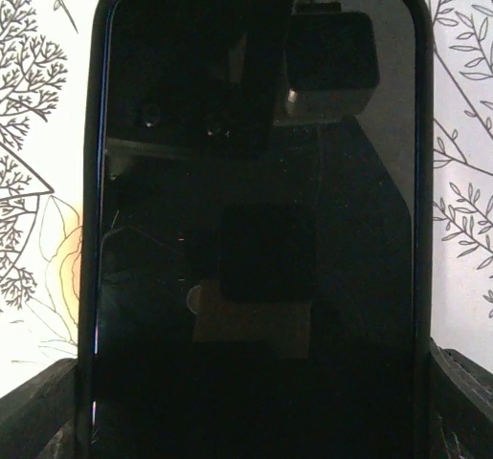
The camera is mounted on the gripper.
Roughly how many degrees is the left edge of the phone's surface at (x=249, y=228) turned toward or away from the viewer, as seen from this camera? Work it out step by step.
Normal (right, down, forward): (0.02, -0.02, -1.00)
Result: 2° toward the viewer
